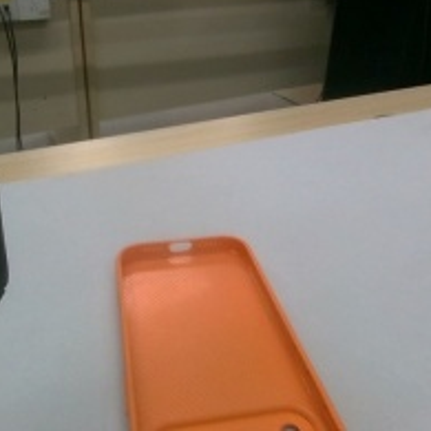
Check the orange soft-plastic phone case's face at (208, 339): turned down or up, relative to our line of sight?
up
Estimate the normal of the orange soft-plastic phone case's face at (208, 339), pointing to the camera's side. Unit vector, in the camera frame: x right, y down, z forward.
x=0.03, y=-0.83, z=-0.55
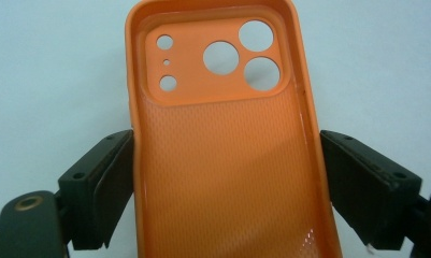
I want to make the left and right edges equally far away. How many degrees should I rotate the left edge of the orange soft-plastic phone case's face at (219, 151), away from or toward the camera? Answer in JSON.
{"turn": "away", "degrees": 2}
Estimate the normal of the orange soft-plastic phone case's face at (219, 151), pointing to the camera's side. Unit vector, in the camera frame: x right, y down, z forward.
x=0.02, y=-0.17, z=-0.98
